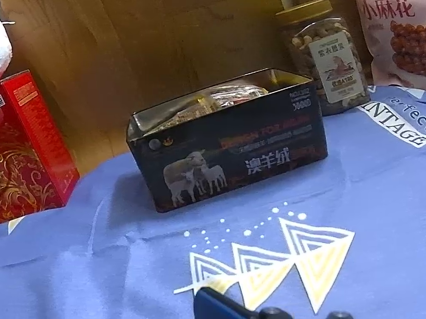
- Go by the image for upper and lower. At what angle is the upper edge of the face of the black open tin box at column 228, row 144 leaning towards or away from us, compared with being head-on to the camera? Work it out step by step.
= Normal (right, down, forward): (0.20, 0.34, -0.92)
Result: 18° towards
